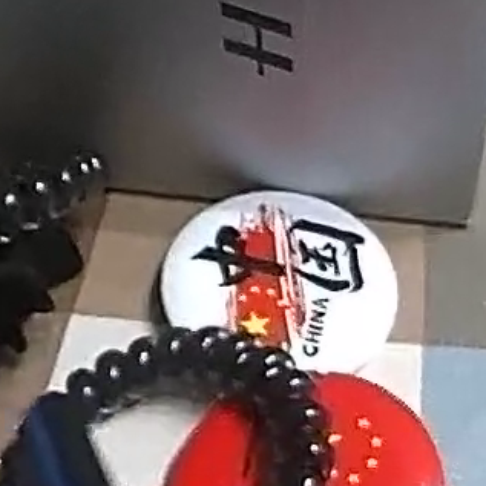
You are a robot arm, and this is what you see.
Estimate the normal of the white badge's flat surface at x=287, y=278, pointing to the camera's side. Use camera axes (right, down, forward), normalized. (0.06, -0.64, -0.77)
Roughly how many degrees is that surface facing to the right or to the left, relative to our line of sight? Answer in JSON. {"direction": "right", "degrees": 7}
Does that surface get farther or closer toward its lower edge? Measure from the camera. Closer
